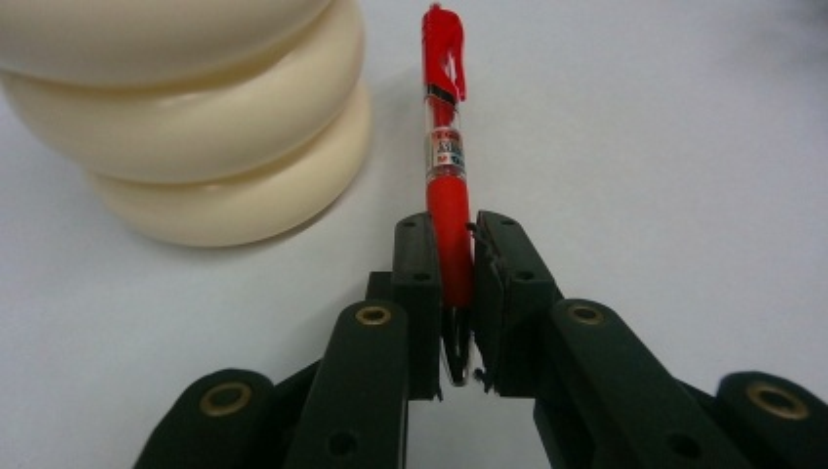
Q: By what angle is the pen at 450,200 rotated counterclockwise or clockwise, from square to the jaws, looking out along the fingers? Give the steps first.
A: Ends: upper 436,4; lower 463,384
Axis, lower to upper (right, down, forward): (-0.03, -0.93, 0.37)
Fingers: (0.00, -0.30, 0.95)
Result: 2° counterclockwise
